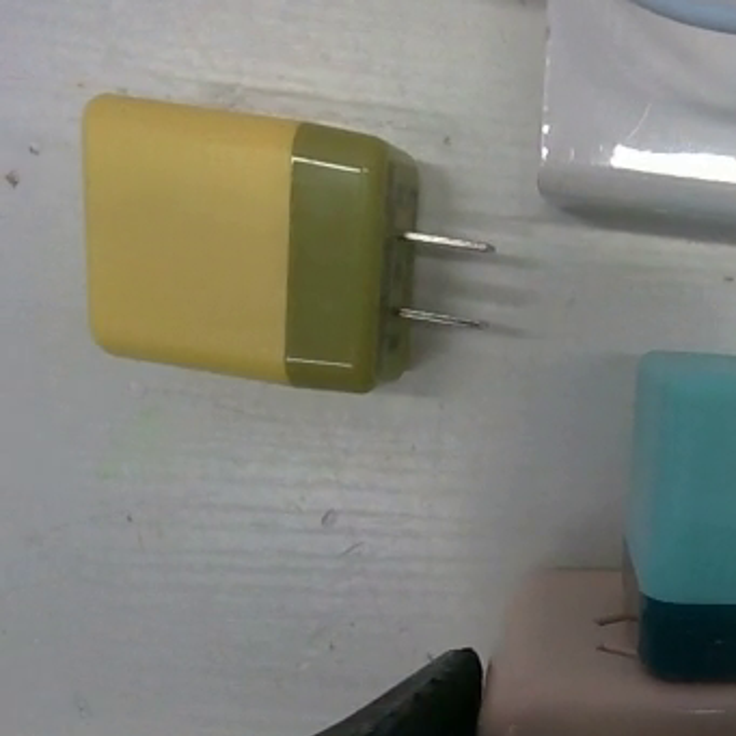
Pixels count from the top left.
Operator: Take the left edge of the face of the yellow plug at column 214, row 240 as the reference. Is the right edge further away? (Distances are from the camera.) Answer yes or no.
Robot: No.
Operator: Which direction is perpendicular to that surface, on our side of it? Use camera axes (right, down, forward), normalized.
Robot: (-0.33, 0.08, -0.94)
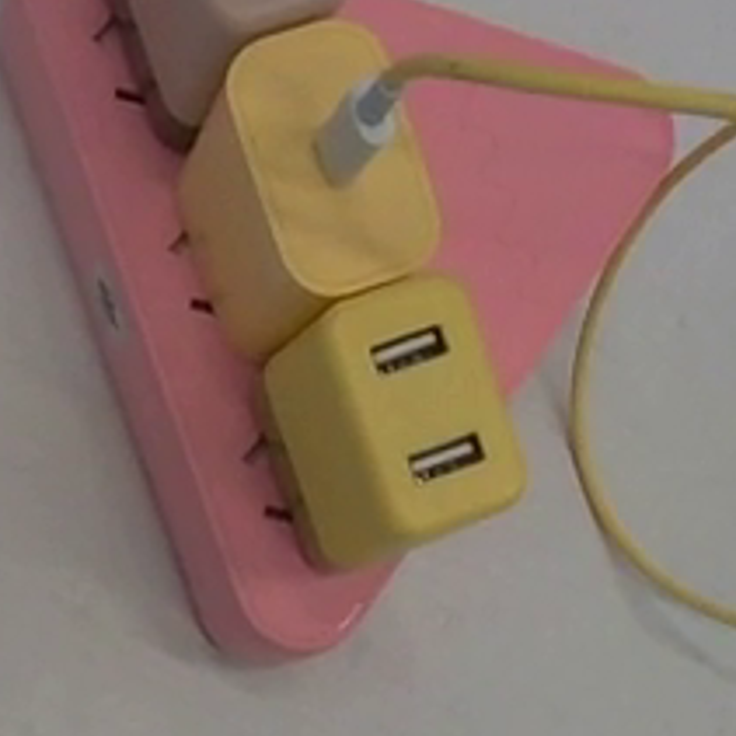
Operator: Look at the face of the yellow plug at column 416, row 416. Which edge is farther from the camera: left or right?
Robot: The right edge.
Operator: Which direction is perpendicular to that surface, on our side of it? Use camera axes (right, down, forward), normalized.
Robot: (0.30, -0.24, -0.92)
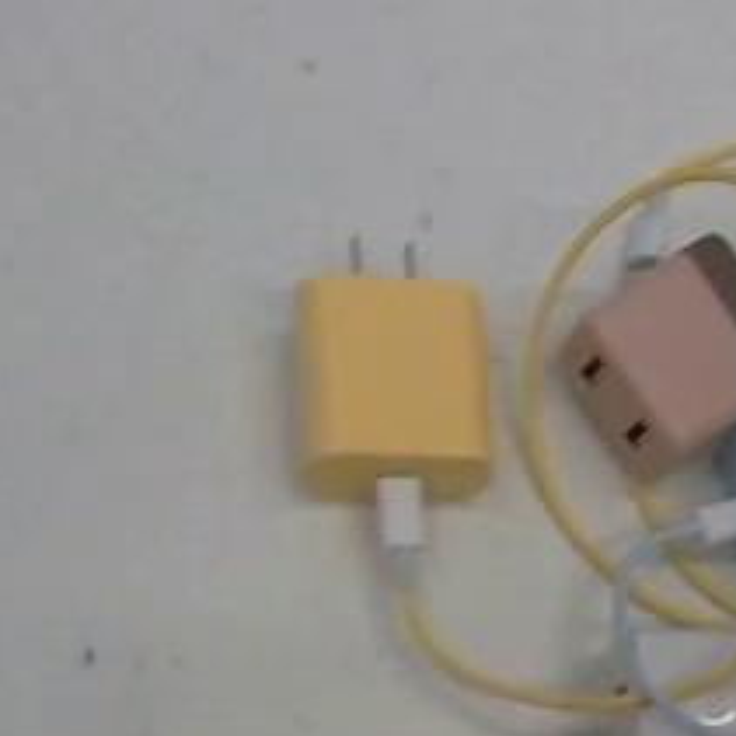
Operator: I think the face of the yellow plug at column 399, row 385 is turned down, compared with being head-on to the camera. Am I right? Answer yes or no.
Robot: No.
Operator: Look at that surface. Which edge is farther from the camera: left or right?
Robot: The right edge.
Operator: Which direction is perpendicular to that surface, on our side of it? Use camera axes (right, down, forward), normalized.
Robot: (0.12, -0.43, -0.89)
